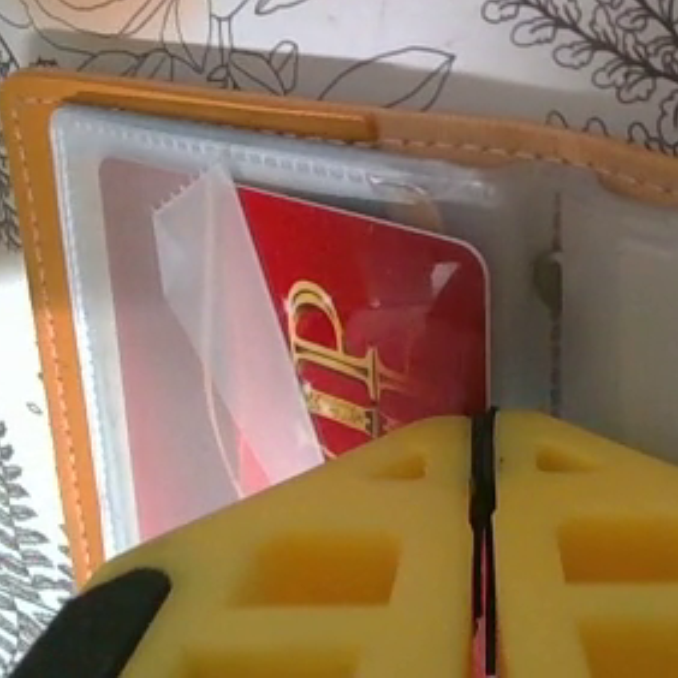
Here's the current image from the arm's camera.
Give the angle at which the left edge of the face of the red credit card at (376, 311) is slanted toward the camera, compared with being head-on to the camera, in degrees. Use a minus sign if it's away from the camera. -38
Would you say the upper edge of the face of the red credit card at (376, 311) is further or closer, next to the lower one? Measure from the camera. Closer
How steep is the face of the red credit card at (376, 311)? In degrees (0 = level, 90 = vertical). 2 deg
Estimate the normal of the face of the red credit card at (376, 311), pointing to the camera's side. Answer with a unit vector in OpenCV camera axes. (-0.59, 0.40, -0.70)
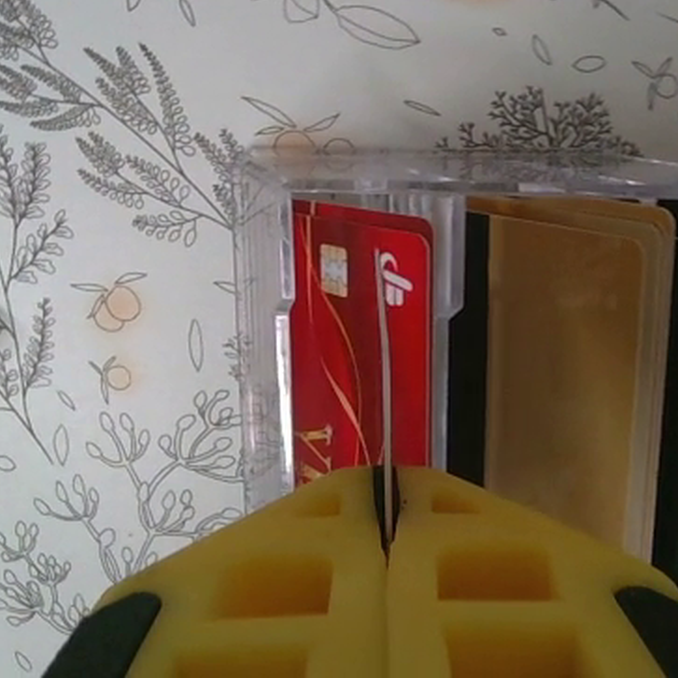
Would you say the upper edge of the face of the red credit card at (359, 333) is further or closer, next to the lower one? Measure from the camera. Closer
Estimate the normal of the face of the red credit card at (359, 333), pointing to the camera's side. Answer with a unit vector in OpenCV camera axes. (-0.73, 0.24, -0.65)
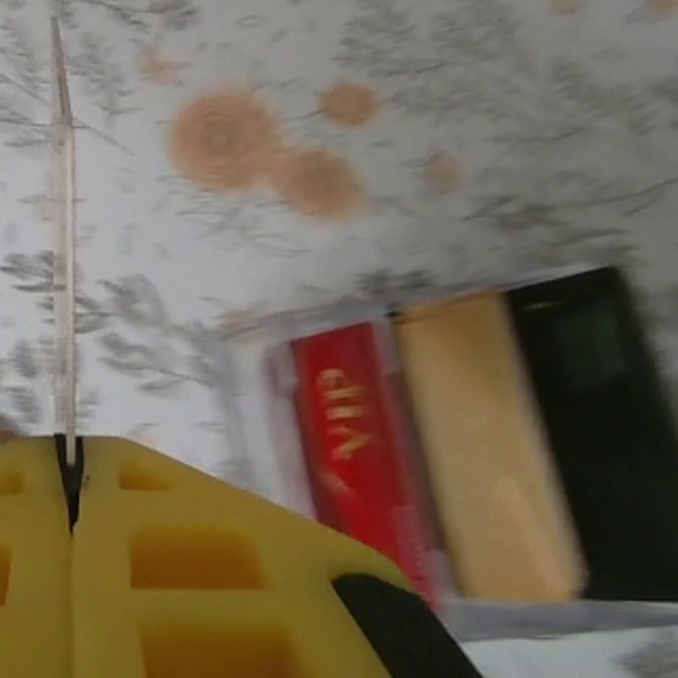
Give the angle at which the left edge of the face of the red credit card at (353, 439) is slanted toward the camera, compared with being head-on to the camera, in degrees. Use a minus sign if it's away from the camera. -30
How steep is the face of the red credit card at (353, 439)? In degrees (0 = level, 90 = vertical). 46 deg
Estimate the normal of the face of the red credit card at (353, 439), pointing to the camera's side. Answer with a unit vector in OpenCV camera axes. (-0.51, 0.04, -0.86)
